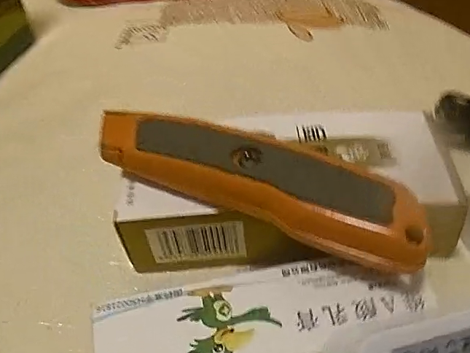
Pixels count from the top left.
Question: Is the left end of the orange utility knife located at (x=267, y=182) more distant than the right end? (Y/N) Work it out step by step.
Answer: Ends: left (x=99, y=130); right (x=430, y=248)
Axis, right to left (right, down, forward): (-0.86, -0.30, 0.41)
Result: Y

